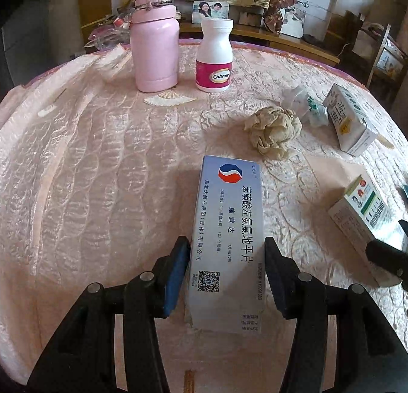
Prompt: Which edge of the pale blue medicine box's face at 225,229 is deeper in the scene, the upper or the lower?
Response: the upper edge

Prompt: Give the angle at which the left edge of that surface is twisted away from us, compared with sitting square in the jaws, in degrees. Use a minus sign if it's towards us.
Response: -5

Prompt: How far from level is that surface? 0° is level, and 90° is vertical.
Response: 2 degrees

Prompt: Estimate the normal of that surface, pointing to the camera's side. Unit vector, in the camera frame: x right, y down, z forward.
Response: (0.01, -0.52, -0.85)

